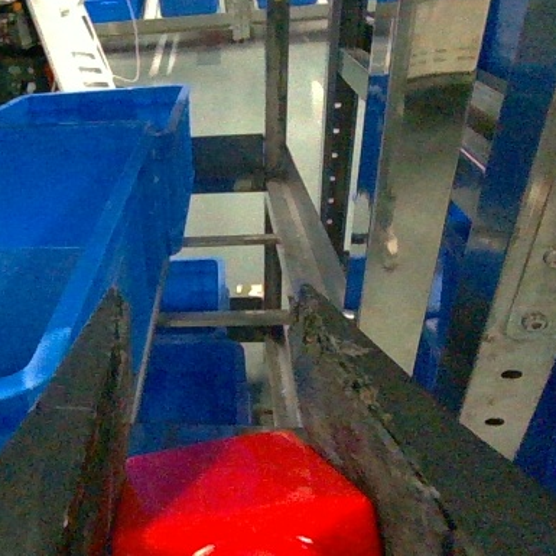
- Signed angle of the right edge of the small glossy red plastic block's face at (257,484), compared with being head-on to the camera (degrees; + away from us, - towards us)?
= -2
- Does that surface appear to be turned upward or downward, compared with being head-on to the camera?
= up
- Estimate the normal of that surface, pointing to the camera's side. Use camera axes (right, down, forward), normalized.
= (-0.04, -0.97, -0.23)
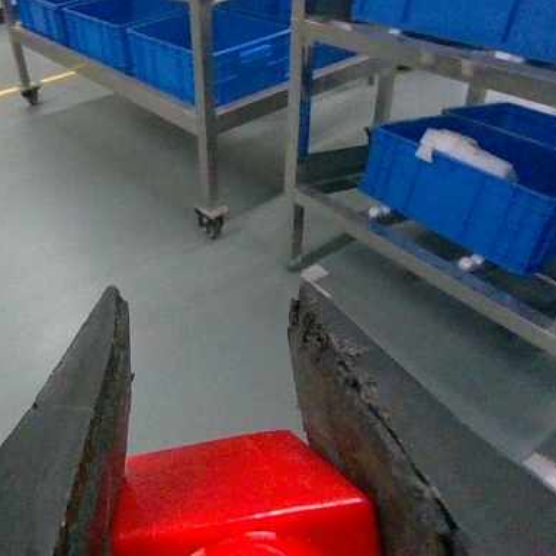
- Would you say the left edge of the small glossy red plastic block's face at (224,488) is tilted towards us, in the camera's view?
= no
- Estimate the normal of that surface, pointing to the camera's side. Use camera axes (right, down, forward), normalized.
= (-0.14, -0.95, -0.27)
